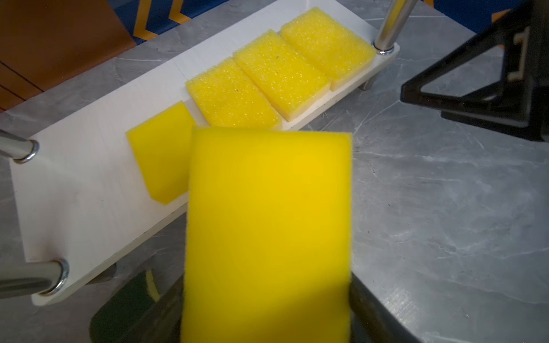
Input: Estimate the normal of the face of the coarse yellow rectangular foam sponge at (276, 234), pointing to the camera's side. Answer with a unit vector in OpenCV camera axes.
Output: [0.09, -0.07, -0.99]
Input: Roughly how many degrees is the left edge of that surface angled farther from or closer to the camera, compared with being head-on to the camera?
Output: 6° closer
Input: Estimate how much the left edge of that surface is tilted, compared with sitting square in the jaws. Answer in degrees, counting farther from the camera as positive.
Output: -2
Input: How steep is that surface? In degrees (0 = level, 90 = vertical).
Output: 19°
